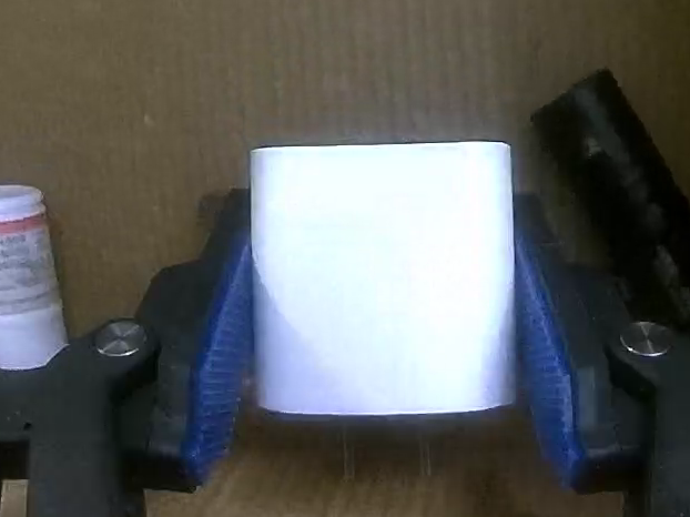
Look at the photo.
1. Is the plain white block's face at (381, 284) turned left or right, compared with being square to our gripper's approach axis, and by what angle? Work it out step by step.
Normal (right, down, forward): (-0.13, 0.09, -0.99)
Fingers: (0.05, -0.55, 0.83)
Result: 5 degrees left
